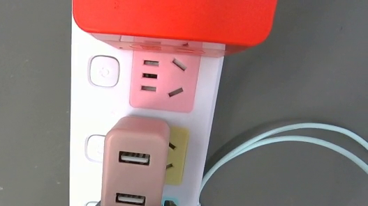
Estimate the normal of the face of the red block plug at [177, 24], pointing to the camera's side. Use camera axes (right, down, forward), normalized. [0.04, 0.16, -0.99]
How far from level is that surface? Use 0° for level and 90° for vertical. 4 degrees.
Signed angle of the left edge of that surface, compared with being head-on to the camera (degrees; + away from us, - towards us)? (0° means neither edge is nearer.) -1
